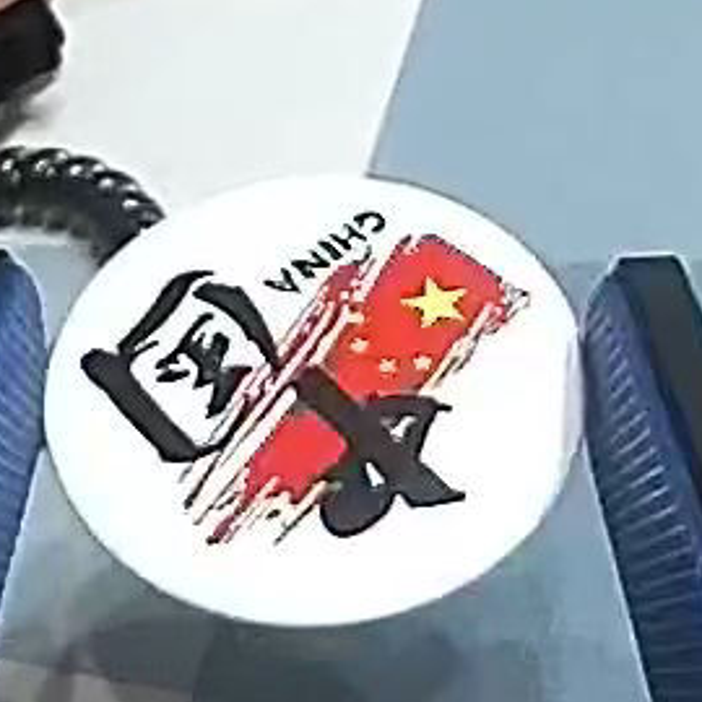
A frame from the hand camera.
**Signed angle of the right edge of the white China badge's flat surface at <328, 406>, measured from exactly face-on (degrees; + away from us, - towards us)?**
-2

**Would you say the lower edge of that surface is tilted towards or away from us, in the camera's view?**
Towards us.

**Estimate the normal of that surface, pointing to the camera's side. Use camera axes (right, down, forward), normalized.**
(-0.03, -0.50, -0.87)

